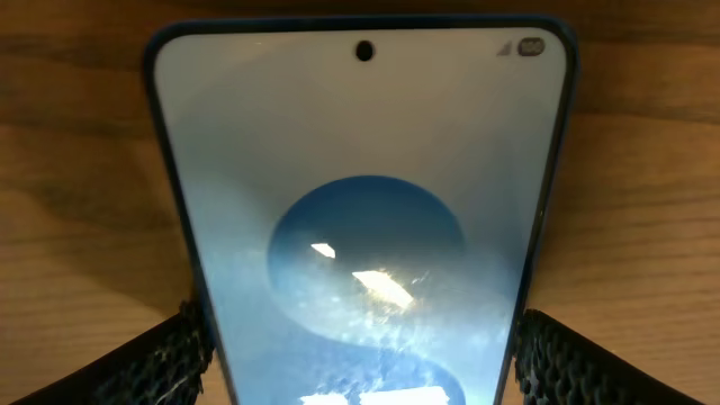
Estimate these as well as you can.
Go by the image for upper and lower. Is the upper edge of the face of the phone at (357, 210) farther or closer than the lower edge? closer
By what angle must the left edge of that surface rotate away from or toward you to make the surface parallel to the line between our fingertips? turn it 3° away from me
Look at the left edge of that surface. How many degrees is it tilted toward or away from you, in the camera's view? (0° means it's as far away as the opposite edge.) 2° toward
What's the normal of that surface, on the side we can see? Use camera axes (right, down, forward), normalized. [0.04, 0.41, -0.91]
